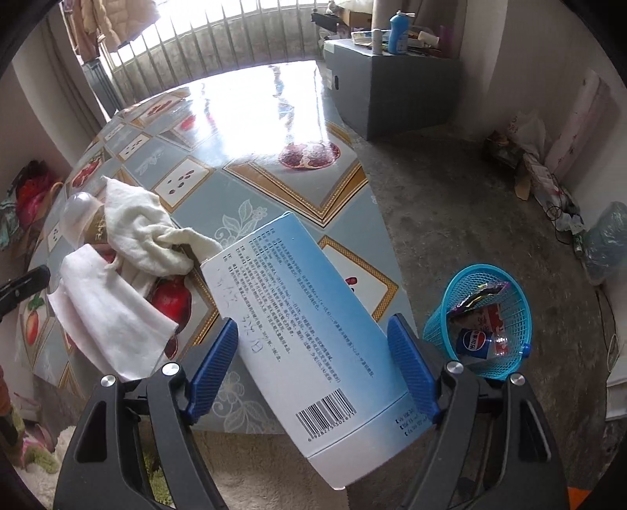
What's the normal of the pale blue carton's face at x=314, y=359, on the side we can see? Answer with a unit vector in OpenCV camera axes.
x=-0.04, y=-0.50, z=-0.87
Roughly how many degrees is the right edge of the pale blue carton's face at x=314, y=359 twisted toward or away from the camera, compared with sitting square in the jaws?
Toward by 3 deg
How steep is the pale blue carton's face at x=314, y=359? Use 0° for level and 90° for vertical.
3 deg
